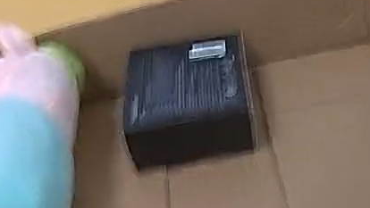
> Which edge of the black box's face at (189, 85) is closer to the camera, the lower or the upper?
lower
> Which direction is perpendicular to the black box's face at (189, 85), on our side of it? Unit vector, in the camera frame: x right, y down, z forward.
(-0.16, -0.74, -0.65)
